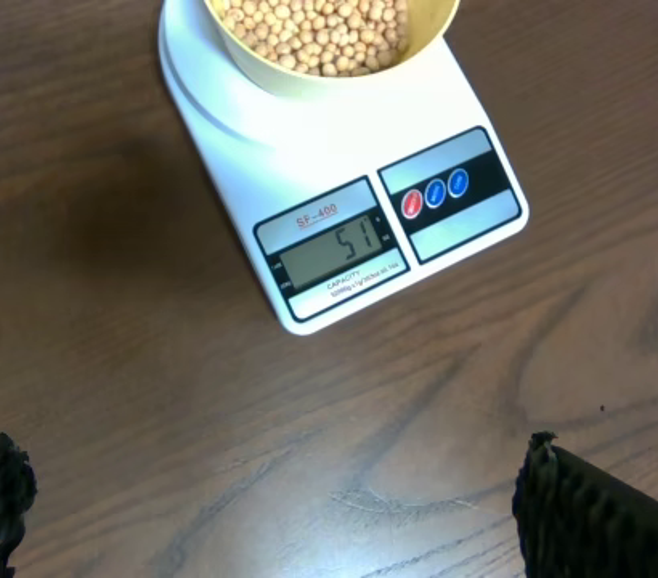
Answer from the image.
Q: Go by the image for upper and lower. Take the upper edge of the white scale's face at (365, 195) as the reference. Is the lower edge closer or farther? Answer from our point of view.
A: Closer.
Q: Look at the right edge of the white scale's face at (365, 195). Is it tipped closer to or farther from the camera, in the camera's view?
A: Farther from the camera.
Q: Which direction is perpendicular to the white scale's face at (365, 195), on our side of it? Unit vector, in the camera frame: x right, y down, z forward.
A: (0.22, -0.07, -0.97)
